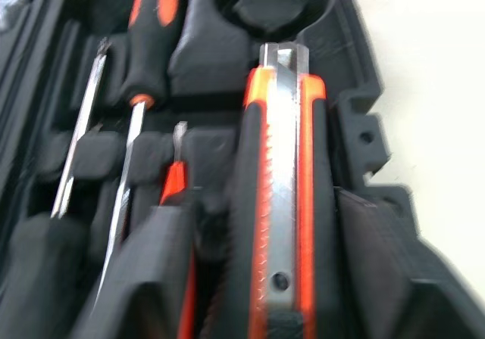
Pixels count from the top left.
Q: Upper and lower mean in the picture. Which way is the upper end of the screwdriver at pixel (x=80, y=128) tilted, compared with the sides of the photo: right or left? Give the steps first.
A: Ends: upper (x=106, y=38); lower (x=55, y=218)
Result: Right
